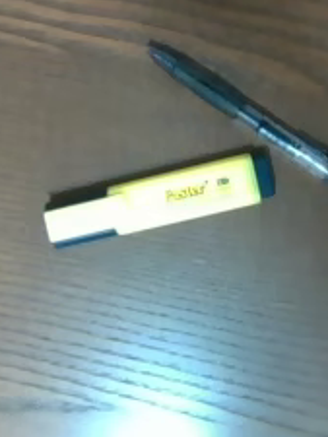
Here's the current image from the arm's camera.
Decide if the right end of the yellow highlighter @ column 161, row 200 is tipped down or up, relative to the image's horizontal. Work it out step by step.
Ends: right column 274, row 175; left column 46, row 226
Result: Up
